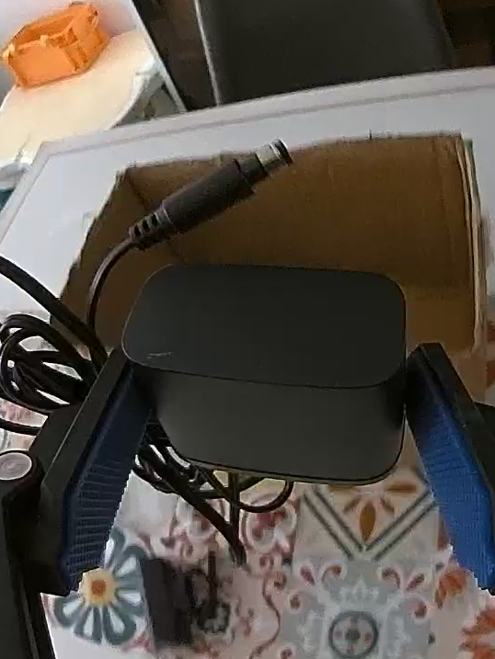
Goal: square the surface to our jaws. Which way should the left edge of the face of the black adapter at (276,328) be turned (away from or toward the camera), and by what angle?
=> Turn it toward the camera by 8°.
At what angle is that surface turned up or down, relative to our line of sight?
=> Up by 29°.
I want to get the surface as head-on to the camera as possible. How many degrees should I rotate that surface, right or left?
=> Turn it right by 8°.
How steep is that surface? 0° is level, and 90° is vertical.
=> 11°.
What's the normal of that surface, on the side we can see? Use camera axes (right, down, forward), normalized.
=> (-0.17, -0.47, -0.86)
